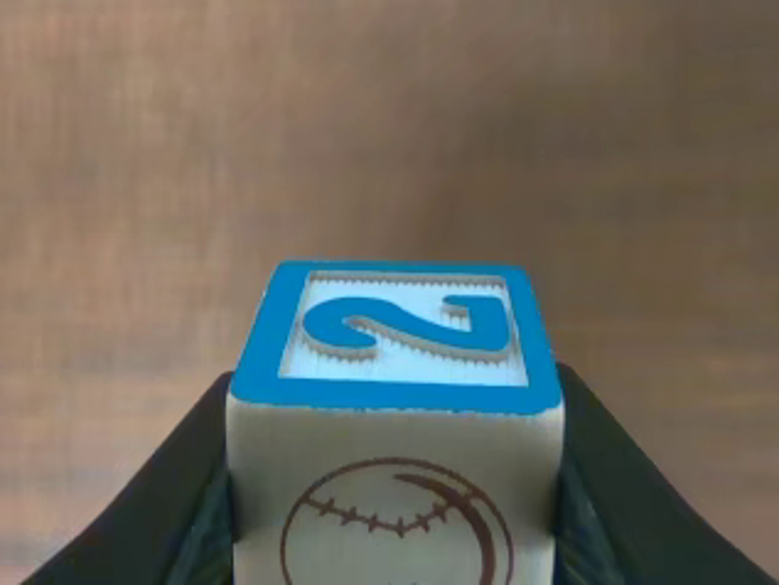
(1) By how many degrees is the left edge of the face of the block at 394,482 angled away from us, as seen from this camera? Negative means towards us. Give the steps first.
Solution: Normal (right, down, forward): [0.02, 0.44, -0.90]
Result: -1
